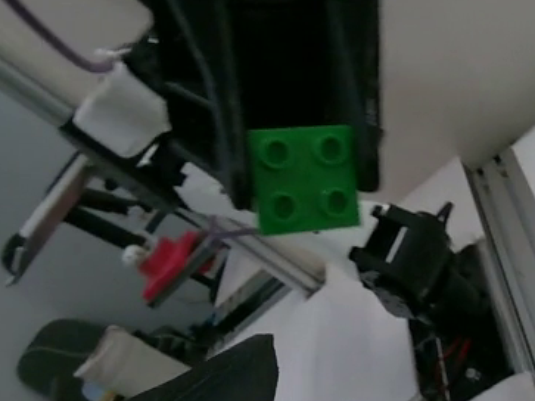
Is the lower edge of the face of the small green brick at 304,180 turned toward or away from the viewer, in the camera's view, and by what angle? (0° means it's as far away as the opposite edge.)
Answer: Away from the viewer by 2°.
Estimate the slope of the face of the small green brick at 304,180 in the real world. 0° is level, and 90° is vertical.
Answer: 76°.
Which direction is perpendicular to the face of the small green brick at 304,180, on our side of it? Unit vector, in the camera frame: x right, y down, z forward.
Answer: (-0.03, 0.07, -1.00)
